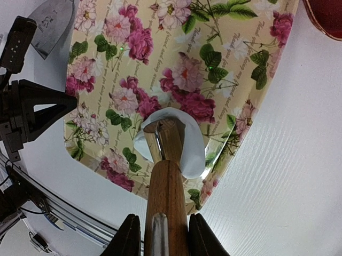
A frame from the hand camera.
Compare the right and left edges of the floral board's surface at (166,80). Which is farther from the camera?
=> left
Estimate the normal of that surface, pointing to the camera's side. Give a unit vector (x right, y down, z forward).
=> x=-0.29, y=0.36, z=-0.89
